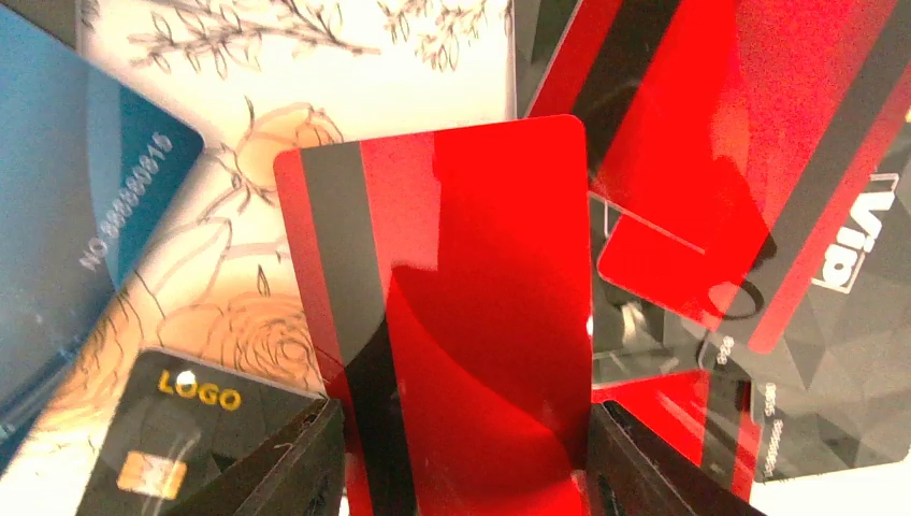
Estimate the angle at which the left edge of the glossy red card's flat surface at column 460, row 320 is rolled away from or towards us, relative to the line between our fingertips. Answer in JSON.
{"direction": "away", "degrees": 1}
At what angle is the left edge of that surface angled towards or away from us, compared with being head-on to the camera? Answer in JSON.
{"direction": "away", "degrees": 2}
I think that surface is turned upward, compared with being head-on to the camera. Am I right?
no
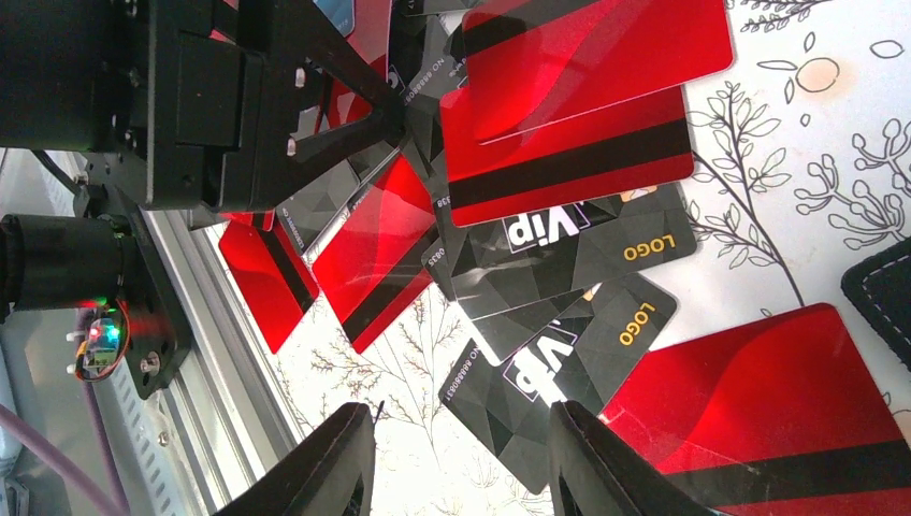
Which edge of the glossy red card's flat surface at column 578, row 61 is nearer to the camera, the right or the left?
right
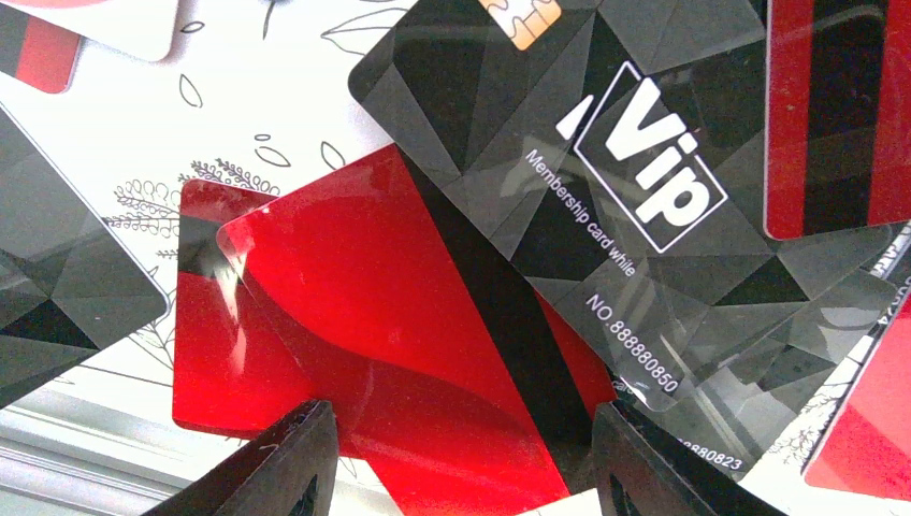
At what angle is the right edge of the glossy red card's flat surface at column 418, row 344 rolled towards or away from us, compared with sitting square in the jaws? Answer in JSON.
{"direction": "none", "degrees": 0}
